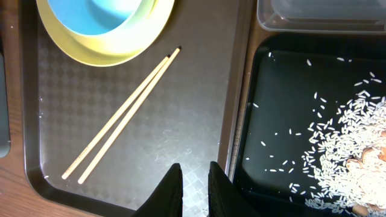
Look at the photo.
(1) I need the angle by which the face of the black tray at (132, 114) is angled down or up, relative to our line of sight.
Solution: 11° down
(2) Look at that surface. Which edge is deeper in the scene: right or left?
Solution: Left
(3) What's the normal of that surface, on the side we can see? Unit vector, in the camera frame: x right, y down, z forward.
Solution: x=-0.22, y=0.13, z=-0.97
